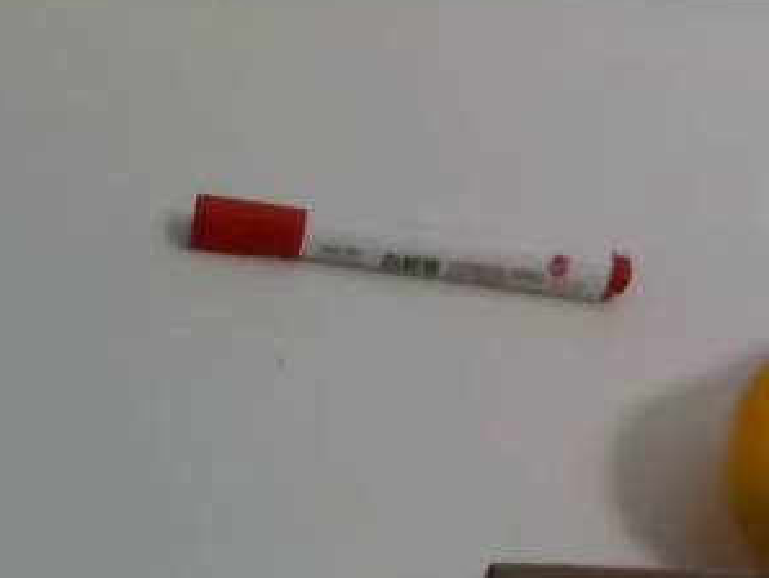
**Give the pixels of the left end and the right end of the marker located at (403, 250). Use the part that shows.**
(192, 219) and (629, 284)

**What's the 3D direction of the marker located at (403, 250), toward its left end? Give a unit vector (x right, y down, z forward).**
(-0.98, -0.18, -0.12)

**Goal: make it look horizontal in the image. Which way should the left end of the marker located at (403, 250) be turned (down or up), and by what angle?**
turn it 8° down

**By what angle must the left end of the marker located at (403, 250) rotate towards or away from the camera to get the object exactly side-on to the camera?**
turn it 7° away from the camera

